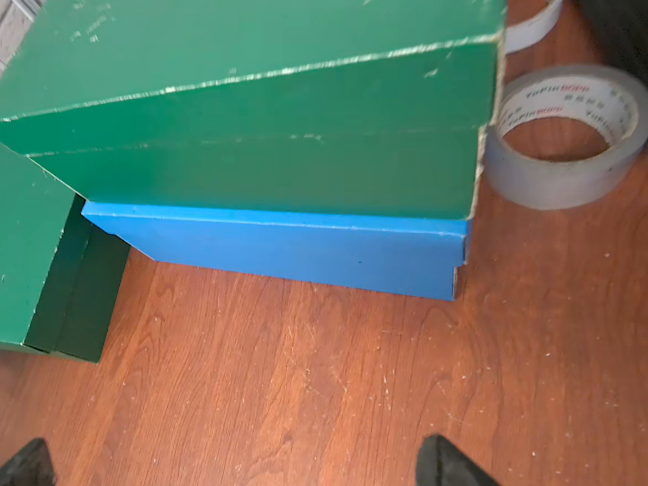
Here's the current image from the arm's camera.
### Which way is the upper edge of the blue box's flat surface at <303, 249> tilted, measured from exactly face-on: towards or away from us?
Towards

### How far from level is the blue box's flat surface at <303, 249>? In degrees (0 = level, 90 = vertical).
90°

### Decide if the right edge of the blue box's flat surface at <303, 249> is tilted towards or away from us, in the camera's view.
Towards

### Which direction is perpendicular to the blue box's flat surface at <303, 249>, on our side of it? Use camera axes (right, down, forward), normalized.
(-0.19, 0.90, -0.38)

